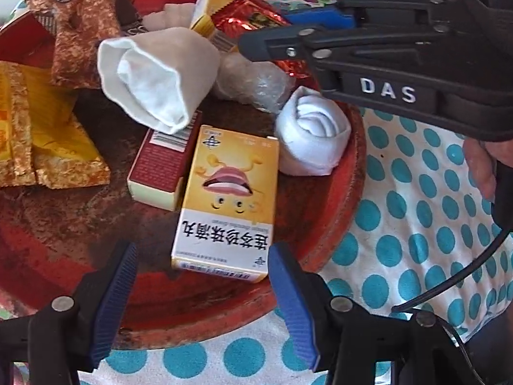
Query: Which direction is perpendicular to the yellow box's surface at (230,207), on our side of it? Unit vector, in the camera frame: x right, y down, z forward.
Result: (0.23, -0.43, -0.87)
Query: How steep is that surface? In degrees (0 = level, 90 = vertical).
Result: 2°
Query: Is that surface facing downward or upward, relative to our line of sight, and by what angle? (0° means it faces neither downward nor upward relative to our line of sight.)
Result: 23° upward
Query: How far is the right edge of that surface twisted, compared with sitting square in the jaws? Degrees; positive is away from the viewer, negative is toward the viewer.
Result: 3
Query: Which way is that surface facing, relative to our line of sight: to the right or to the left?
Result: to the right
